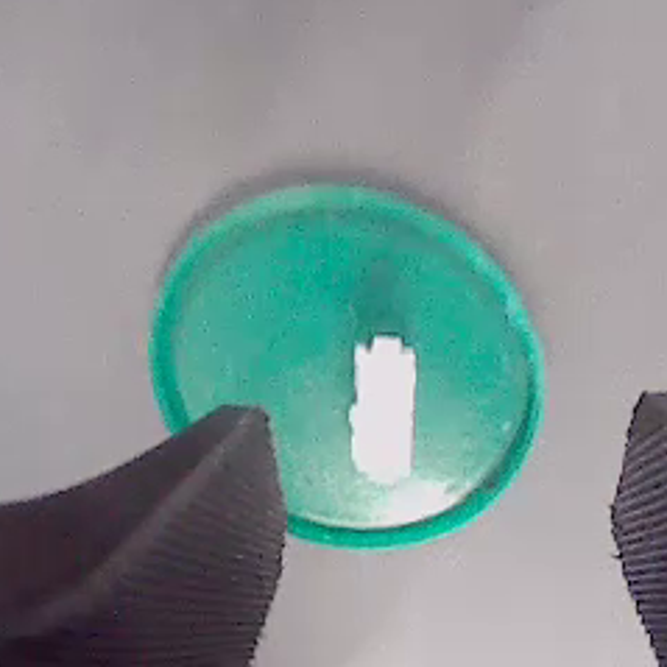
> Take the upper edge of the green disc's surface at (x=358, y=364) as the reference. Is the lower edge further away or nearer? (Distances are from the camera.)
Further away
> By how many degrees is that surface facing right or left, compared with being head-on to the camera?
Left by 3 deg
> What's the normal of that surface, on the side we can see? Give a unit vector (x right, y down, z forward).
x=-0.09, y=0.13, z=-0.99
